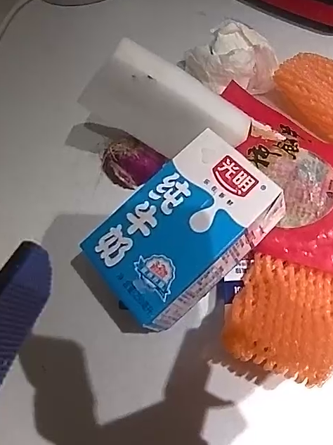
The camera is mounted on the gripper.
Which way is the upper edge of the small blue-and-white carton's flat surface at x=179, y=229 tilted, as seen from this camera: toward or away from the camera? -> away
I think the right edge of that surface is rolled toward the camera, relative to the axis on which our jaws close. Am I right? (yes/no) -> yes
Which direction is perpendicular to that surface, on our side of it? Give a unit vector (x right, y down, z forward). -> [-0.27, -0.31, -0.91]
